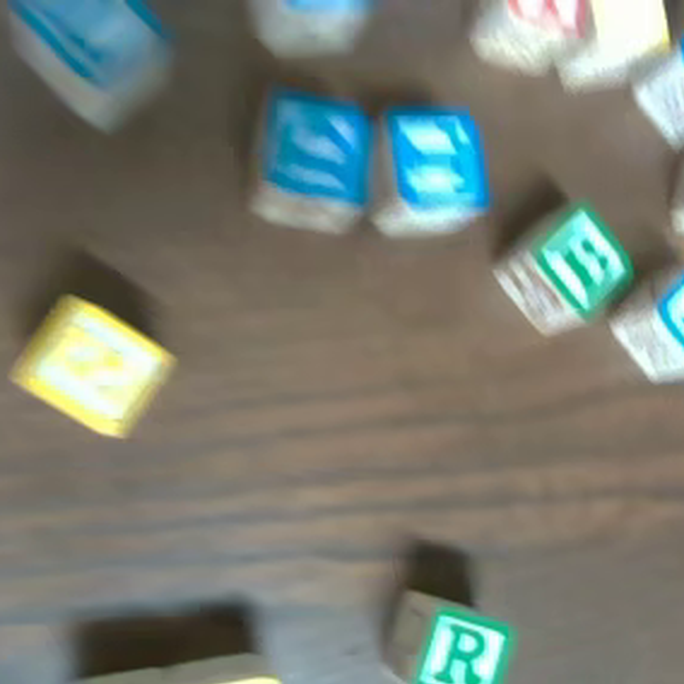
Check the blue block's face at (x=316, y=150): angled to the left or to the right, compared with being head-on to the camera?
Right
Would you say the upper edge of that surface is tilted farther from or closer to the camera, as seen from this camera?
Farther
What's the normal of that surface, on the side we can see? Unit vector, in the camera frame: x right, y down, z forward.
(0.25, -0.13, -0.96)
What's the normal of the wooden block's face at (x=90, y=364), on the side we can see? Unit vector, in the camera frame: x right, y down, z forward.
(0.25, -0.13, -0.96)
